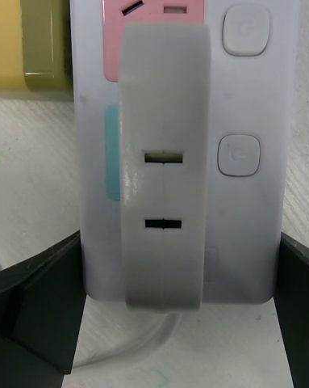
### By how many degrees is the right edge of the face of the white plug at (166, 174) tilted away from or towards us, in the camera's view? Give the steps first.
Normal (right, down, forward): x=-0.05, y=0.19, z=-0.98
Result: Towards by 1 degree.

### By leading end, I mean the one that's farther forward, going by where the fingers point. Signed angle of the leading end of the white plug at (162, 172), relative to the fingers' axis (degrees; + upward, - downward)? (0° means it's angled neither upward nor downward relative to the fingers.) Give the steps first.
Ends: upper (160, 23); lower (164, 311)
Axis, lower to upper (right, down, forward): x=-0.02, y=-0.98, z=-0.19
Fingers: x=0.06, y=-0.76, z=0.65
Result: 52

